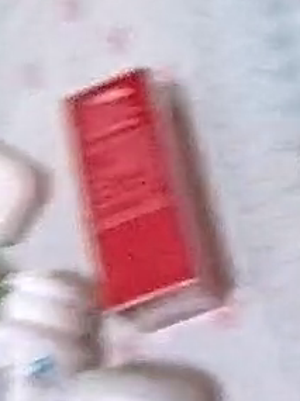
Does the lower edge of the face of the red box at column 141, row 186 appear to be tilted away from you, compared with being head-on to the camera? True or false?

False

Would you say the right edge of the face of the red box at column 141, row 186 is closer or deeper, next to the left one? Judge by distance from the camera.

Closer

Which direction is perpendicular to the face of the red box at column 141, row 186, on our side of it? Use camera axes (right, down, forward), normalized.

x=-0.40, y=-0.32, z=-0.86

